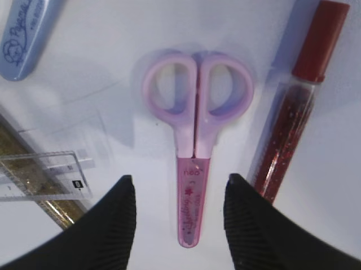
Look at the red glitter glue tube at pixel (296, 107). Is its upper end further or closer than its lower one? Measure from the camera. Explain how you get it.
Ends: upper (336, 2); lower (261, 198)
Axis, lower to upper (right, down, forward): x=0.17, y=-0.87, z=-0.47
Result: closer

